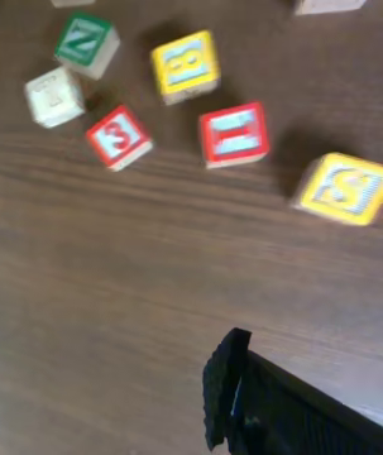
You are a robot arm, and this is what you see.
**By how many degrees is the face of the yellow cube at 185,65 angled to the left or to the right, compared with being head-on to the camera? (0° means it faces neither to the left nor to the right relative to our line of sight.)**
To the left by 4°

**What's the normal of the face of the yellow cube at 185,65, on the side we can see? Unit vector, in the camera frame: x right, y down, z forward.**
x=-0.02, y=0.04, z=-1.00

